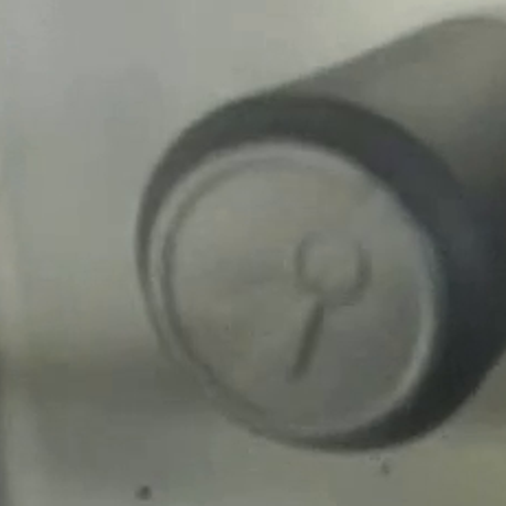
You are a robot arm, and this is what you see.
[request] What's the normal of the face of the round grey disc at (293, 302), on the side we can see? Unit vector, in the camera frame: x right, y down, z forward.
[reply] x=-0.41, y=0.27, z=-0.87
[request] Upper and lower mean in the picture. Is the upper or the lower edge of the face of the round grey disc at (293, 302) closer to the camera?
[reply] The upper edge.
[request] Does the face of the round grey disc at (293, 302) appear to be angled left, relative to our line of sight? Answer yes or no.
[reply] Yes.
